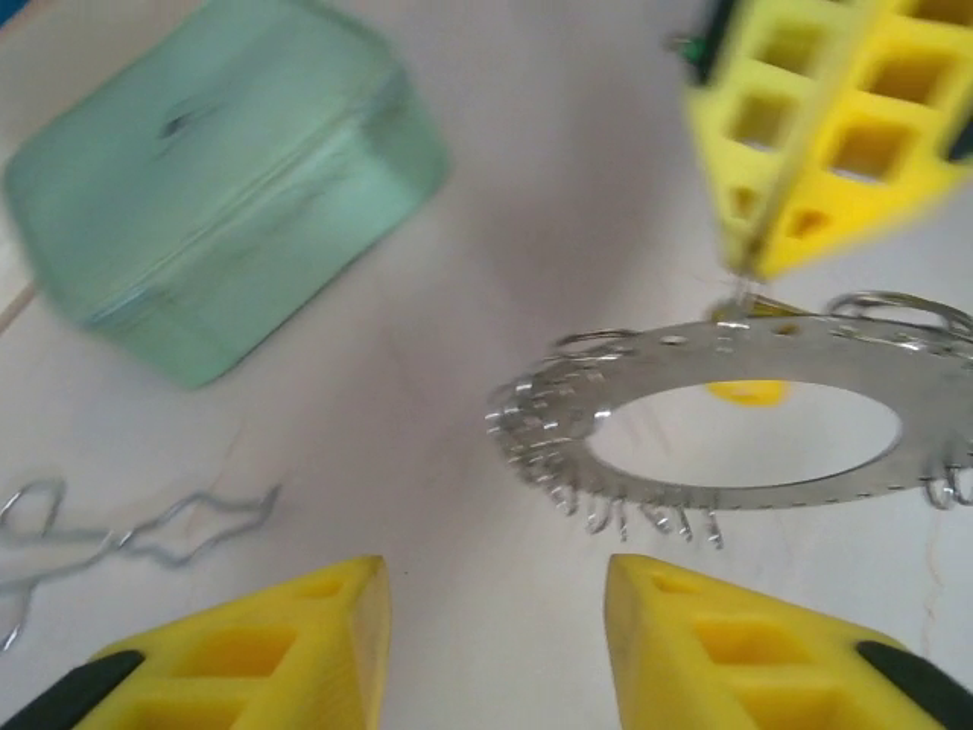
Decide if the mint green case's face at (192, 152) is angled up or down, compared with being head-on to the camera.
up

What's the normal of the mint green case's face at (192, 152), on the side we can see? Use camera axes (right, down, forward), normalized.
[-0.28, -0.45, -0.85]

